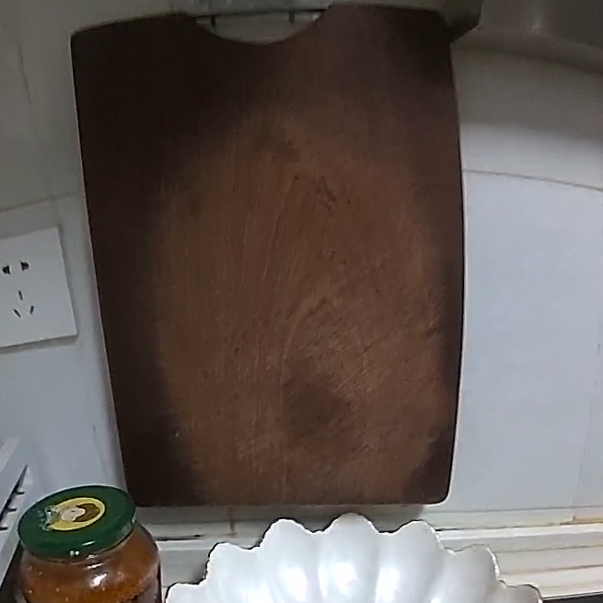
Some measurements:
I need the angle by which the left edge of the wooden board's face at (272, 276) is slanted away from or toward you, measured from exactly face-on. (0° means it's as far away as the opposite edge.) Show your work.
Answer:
Normal (right, down, forward): (0.05, 0.15, -0.99)
Result: 0°
